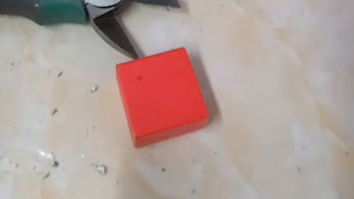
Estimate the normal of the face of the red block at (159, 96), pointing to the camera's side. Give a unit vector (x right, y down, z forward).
[0.12, -0.33, -0.94]
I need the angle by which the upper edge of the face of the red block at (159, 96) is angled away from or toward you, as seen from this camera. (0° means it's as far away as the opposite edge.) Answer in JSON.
{"direction": "away", "degrees": 20}
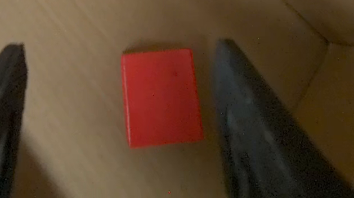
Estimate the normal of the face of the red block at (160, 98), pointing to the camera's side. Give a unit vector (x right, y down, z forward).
[0.15, 0.13, -0.98]
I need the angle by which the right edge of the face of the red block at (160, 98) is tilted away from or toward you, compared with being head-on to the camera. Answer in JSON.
{"direction": "away", "degrees": 7}
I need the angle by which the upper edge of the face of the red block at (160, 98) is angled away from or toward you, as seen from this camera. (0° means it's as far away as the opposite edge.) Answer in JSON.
{"direction": "toward", "degrees": 8}
